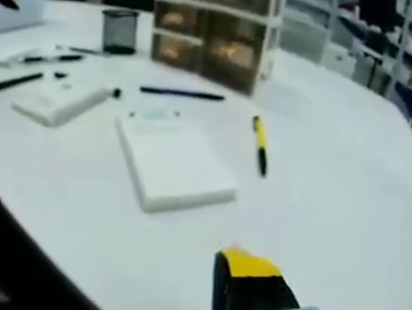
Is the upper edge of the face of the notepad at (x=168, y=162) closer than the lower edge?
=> No.
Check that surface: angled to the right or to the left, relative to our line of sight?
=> Right.
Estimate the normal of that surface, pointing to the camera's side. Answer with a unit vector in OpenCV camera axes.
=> [0.26, -0.79, -0.56]
